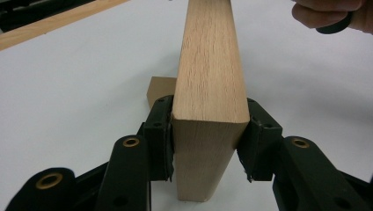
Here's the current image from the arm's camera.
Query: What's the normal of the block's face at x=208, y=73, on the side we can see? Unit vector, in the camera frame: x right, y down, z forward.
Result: (0.05, -0.57, -0.82)
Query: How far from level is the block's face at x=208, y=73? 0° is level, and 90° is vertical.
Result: 4°
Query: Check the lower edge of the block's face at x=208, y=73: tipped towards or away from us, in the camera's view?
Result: towards
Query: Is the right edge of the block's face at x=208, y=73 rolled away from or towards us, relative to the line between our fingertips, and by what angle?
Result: 3° away
